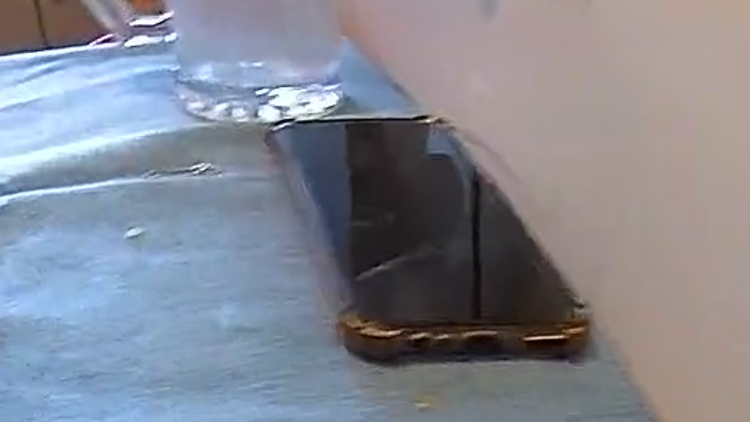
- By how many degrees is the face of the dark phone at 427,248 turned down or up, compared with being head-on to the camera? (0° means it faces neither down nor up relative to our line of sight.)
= up by 60°
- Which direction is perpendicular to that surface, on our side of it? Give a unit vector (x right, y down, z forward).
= [0.03, -0.88, -0.47]
